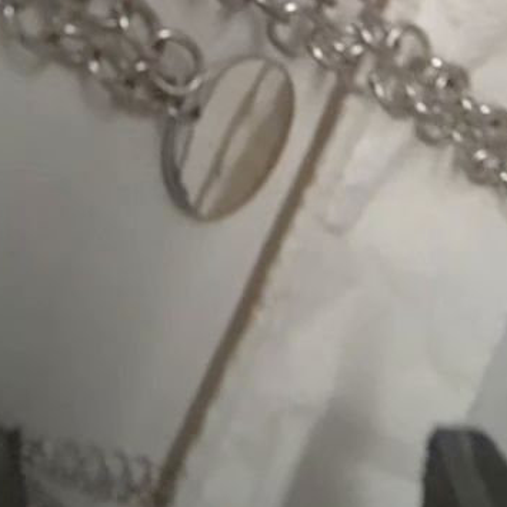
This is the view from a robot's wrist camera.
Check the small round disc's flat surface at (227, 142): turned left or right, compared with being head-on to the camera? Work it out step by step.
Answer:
Normal (right, down, forward): (0.63, 0.41, -0.65)
Result: right
